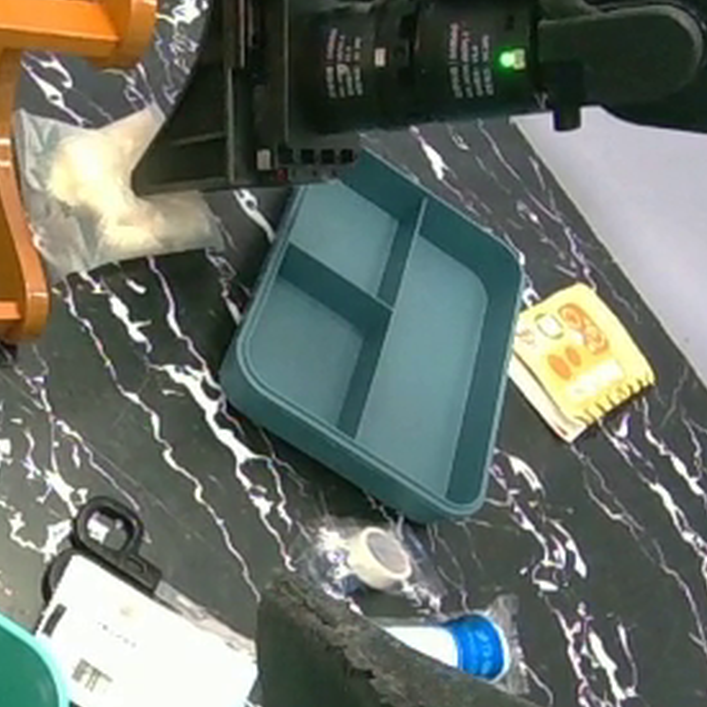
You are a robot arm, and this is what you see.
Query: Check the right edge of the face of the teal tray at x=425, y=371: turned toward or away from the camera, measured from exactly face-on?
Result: away
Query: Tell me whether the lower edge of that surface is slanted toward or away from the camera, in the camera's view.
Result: toward
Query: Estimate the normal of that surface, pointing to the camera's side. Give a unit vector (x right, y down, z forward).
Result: x=0.58, y=-0.49, z=-0.65
